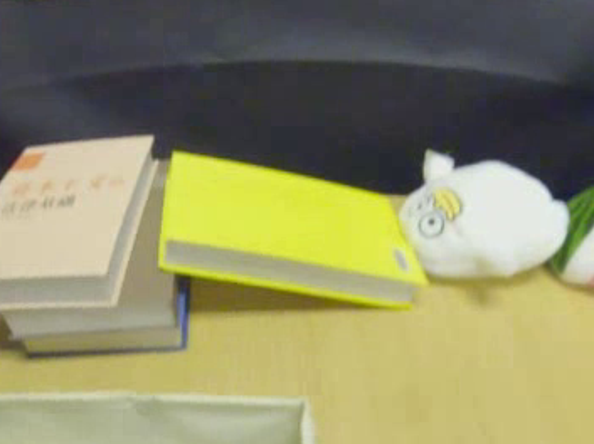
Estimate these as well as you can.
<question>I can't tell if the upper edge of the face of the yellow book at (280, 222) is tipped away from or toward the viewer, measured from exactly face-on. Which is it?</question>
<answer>Away from the viewer</answer>
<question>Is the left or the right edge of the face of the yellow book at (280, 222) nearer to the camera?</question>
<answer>The left edge</answer>
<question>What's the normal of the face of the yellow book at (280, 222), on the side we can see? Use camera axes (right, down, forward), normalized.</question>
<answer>(0.35, -0.77, -0.53)</answer>
